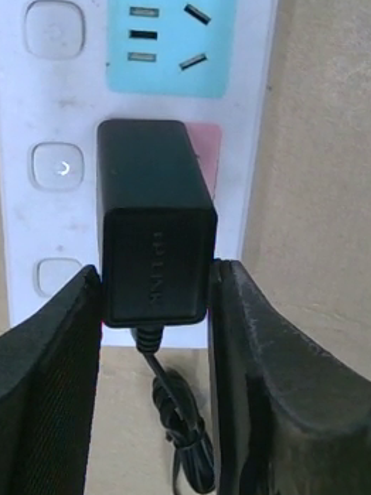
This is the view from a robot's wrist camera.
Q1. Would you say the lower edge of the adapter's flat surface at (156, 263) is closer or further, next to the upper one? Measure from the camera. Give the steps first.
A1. Normal (right, down, forward): (0.15, 0.56, -0.82)
Result: Further.

